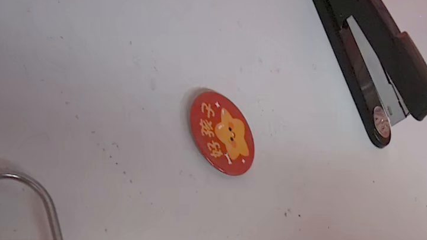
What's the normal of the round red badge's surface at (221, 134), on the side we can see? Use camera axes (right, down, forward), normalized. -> [0.57, -0.40, -0.72]
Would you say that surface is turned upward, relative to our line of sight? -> Yes
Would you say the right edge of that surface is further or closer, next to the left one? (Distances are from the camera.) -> Further
